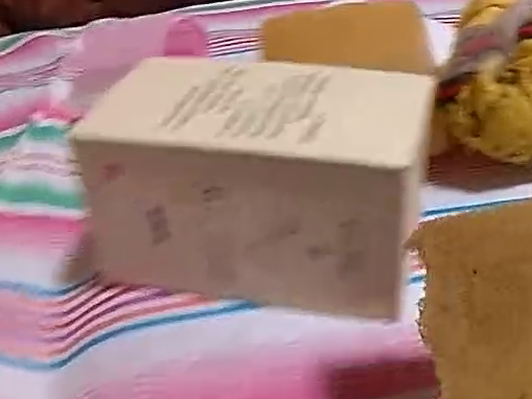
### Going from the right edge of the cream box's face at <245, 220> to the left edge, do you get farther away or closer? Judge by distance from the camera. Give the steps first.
Normal (right, down, forward): x=-0.31, y=0.54, z=-0.78
Result: Farther away

